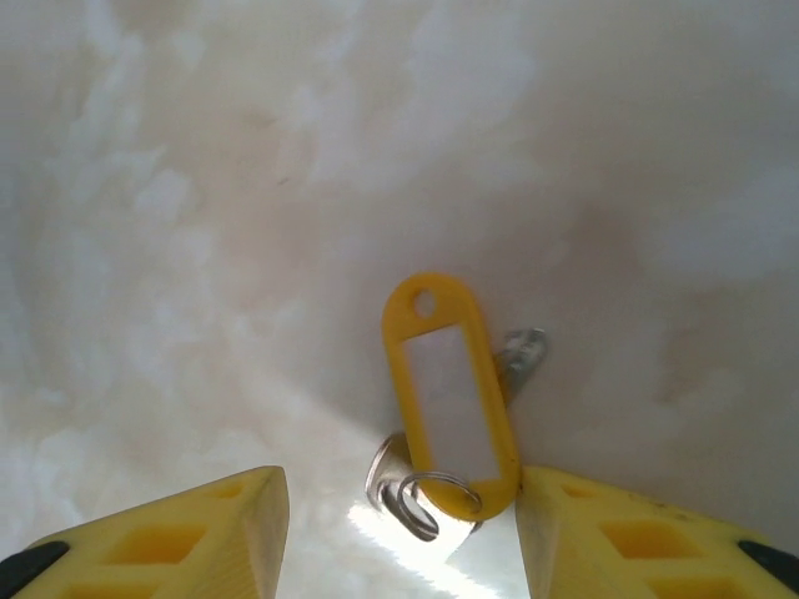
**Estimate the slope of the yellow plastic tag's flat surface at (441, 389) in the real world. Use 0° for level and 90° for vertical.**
5 degrees

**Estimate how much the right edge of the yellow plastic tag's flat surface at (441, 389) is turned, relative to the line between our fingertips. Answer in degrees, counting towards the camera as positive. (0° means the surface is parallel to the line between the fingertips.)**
22

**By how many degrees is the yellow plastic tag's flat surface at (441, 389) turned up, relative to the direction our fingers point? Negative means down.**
24

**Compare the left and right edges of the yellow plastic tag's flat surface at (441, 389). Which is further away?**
The left edge

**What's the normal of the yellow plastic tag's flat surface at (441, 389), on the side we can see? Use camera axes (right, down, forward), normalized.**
[-0.37, 0.02, -0.93]

